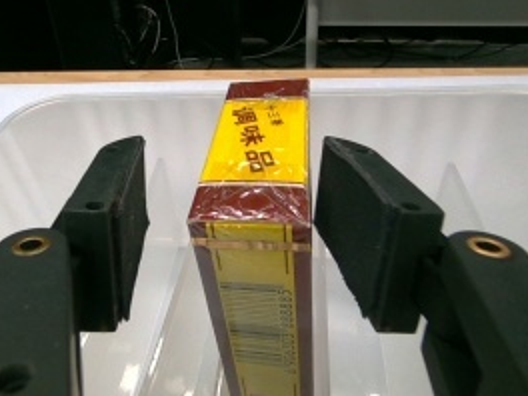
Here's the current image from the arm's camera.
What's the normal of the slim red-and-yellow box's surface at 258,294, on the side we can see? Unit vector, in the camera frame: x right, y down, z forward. x=-0.06, y=0.64, z=-0.77
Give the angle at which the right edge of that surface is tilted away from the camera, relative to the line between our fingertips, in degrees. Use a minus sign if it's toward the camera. -11
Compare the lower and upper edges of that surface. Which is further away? lower
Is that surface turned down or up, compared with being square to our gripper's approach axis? down
